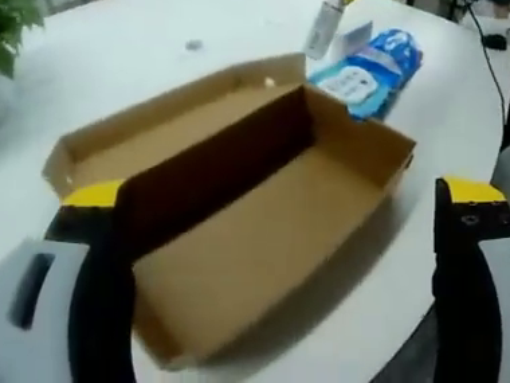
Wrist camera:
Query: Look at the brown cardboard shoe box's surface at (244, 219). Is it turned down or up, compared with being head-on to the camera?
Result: up
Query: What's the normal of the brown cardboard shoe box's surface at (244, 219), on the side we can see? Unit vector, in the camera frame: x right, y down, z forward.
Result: (0.01, -0.51, -0.86)
